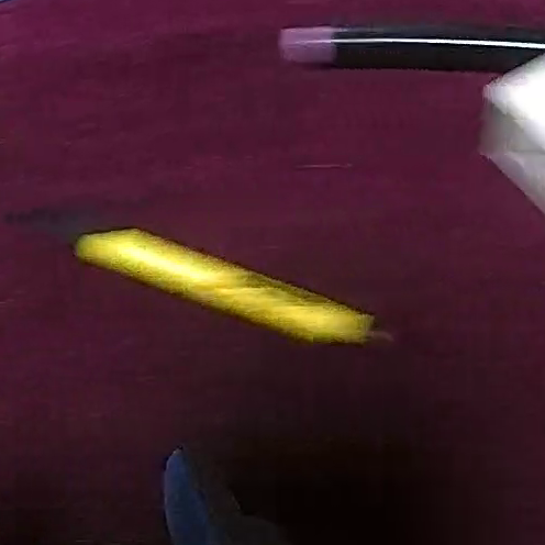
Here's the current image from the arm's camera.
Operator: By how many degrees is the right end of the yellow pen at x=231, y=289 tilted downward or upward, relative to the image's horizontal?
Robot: Downward by 20°.
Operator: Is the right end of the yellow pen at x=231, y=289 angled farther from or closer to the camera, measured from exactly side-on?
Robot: Closer to the camera.
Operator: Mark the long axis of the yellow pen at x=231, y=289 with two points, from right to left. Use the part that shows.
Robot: x=383, y=345 and x=77, y=235
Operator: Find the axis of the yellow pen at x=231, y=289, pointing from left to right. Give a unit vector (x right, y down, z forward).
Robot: (0.89, 0.30, -0.33)
